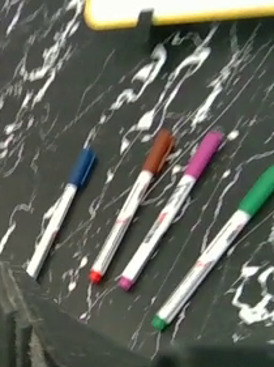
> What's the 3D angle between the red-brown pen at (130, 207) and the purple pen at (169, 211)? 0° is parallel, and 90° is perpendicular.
5°
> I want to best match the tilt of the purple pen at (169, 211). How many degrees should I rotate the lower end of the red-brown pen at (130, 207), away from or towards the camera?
Turn it away from the camera by 3°
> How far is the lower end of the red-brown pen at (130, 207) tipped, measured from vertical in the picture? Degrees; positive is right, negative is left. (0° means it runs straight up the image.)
-27
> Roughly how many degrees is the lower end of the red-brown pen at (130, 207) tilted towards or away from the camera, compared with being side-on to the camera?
Towards the camera by 20°
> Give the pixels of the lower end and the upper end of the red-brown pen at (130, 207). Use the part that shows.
(92, 281) and (170, 131)
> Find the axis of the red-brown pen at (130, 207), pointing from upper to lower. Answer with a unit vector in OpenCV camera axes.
[-0.41, 0.83, -0.38]
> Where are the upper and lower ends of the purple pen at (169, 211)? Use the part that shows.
(218, 130) and (123, 288)
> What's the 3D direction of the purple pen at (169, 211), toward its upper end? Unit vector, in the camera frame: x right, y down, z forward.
[0.48, -0.81, 0.33]
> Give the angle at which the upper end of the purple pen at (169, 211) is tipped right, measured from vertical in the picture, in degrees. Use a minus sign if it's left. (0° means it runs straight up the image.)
31
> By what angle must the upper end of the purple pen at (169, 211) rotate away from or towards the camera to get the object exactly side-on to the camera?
Turn it towards the camera by 19°
